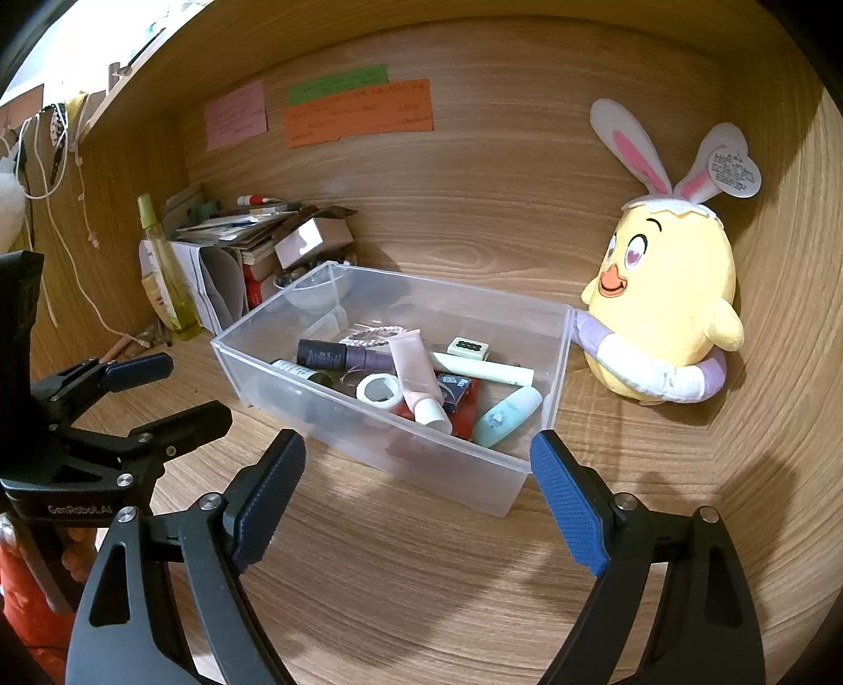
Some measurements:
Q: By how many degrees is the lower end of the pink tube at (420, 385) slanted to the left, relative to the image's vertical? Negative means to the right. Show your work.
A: Ends: lower (440, 438); upper (400, 332)
Result: -21
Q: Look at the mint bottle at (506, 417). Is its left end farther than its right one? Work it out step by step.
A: Ends: left (473, 442); right (537, 390)
Axis, right to left (right, down, forward): x=-0.80, y=0.43, z=-0.43
Result: No.
